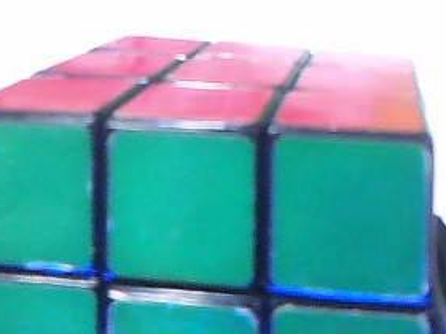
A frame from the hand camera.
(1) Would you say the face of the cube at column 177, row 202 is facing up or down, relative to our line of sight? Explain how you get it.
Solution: Normal (right, down, forward): x=-0.20, y=0.38, z=-0.91
Result: down
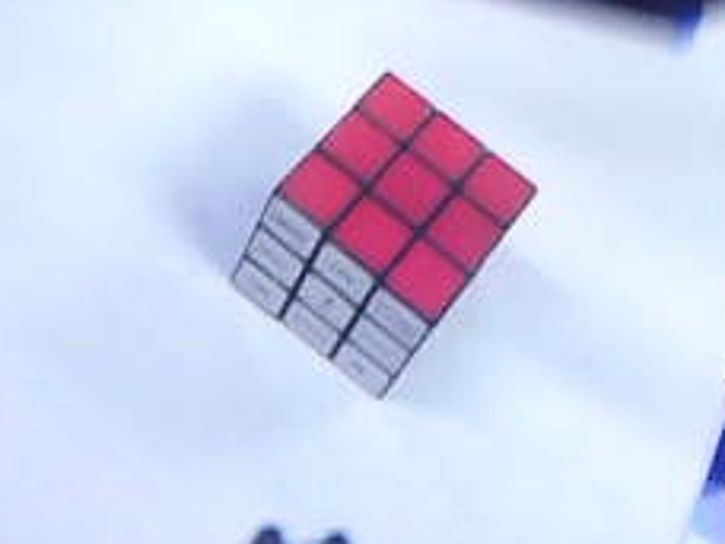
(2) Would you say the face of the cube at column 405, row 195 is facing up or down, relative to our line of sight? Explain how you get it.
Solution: Normal (right, down, forward): x=0.20, y=-0.38, z=-0.90
Result: up
